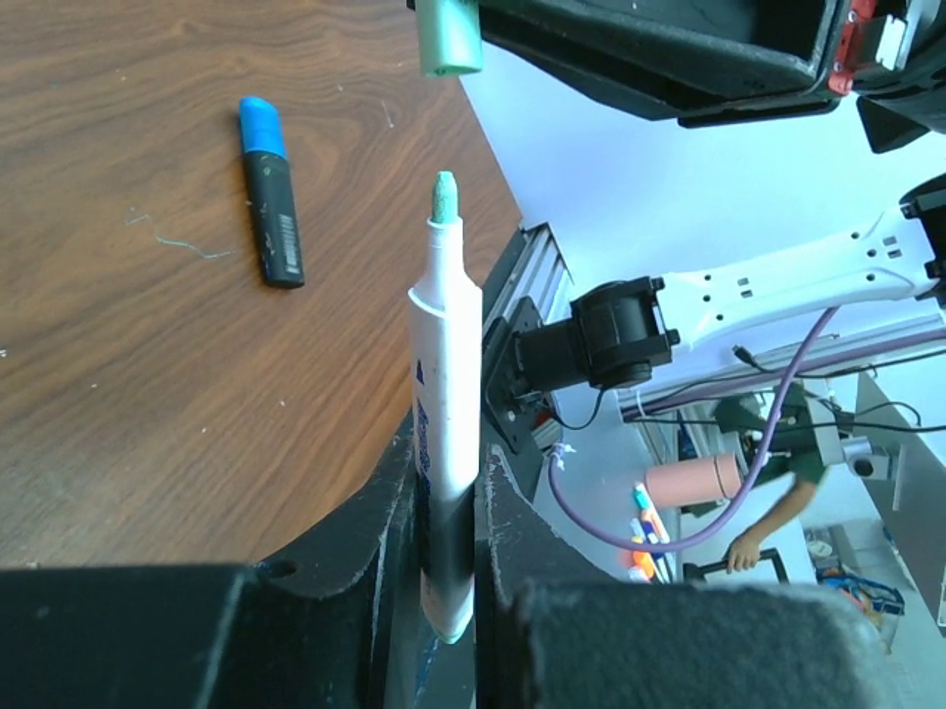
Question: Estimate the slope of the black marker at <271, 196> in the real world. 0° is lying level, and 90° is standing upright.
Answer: 3°

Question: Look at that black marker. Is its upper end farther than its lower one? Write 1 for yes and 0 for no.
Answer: 1

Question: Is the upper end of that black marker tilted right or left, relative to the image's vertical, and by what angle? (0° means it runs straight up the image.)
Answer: Left by 9°

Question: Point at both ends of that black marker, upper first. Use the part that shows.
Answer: <255, 96> and <286, 288>

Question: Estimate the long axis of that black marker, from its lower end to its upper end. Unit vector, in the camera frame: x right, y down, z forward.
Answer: [-0.20, -0.97, 0.11]

